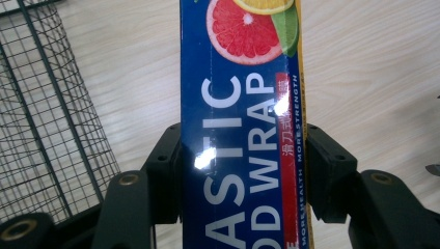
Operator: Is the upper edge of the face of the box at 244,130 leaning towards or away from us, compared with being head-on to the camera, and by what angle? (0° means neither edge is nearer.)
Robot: Away by 4°
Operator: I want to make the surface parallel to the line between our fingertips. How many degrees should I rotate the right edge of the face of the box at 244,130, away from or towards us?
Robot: Turn it away from us by 4°
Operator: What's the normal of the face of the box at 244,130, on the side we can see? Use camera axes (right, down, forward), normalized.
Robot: [-0.08, -0.10, -0.99]
